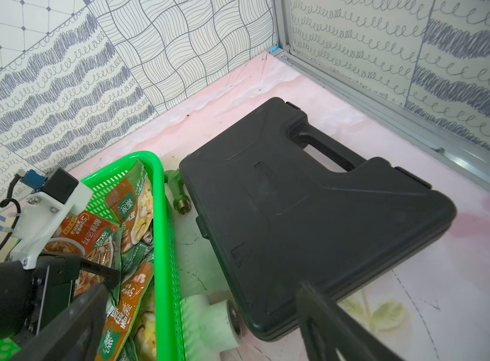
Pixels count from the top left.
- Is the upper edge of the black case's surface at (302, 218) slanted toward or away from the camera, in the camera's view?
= away from the camera
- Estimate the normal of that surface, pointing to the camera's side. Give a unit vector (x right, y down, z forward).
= [-0.23, -0.57, -0.78]
